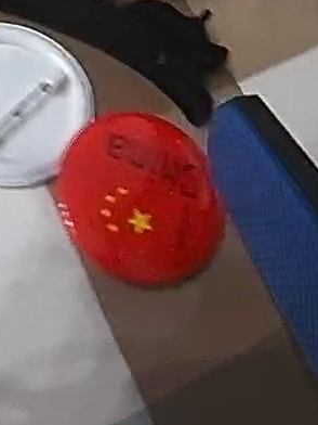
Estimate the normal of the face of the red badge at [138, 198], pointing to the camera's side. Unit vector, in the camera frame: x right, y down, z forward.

(0.48, -0.33, -0.81)

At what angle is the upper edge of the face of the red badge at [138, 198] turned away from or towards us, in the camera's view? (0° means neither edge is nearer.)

away by 23°

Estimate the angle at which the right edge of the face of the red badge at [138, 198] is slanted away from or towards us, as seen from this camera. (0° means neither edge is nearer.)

away by 29°

